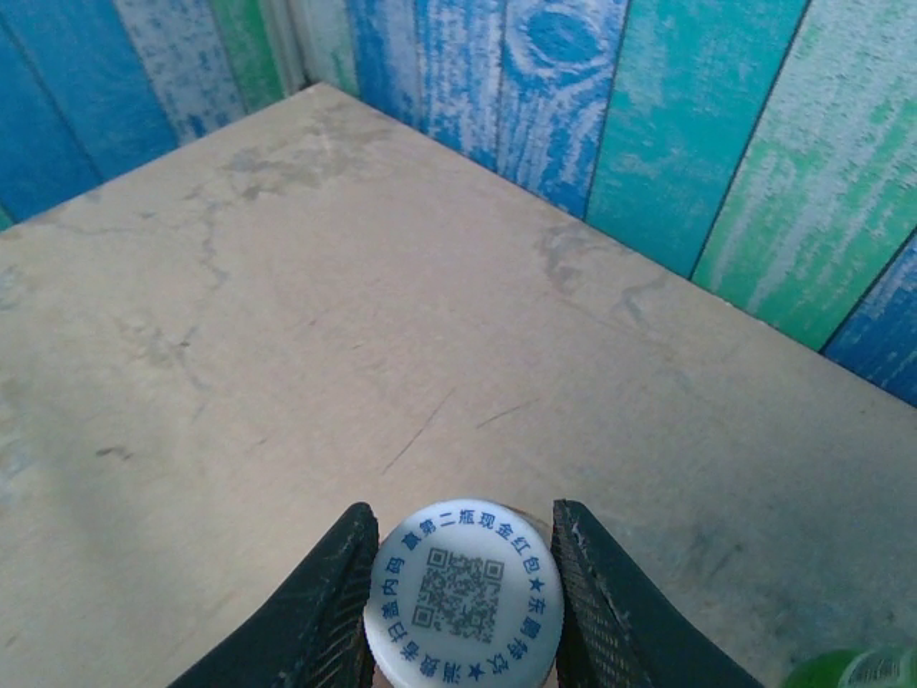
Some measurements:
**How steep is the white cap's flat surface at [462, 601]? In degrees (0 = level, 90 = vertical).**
2°.

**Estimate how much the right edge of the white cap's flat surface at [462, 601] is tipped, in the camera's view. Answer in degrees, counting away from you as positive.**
-4

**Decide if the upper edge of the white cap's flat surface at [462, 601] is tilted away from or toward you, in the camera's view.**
Away.

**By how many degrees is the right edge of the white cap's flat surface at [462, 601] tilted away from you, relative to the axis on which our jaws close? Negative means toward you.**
-2

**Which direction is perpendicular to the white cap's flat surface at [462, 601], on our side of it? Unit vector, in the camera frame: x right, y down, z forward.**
x=-0.06, y=-0.63, z=-0.77

